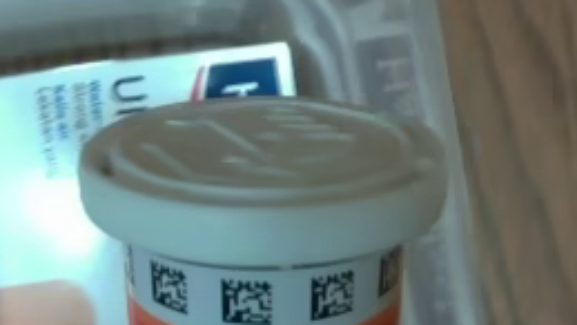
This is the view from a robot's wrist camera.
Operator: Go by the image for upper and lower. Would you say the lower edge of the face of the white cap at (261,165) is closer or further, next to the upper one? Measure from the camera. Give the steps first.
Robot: Normal (right, down, forward): x=0.03, y=-0.91, z=-0.41
Result: closer
